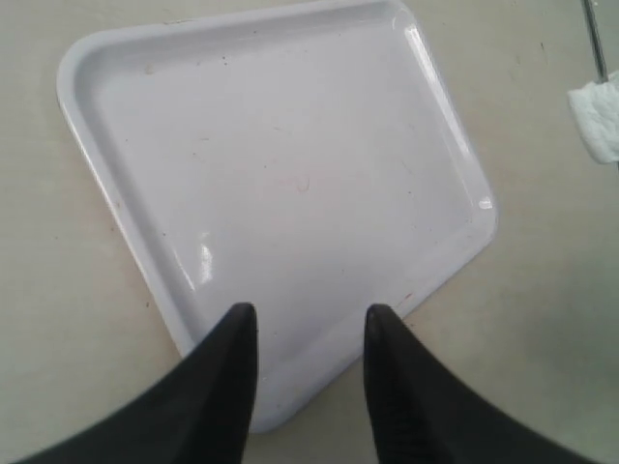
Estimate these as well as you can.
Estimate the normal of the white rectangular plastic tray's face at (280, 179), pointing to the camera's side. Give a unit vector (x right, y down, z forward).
x=0.57, y=-0.17, z=-0.80
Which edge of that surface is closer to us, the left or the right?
The left edge.
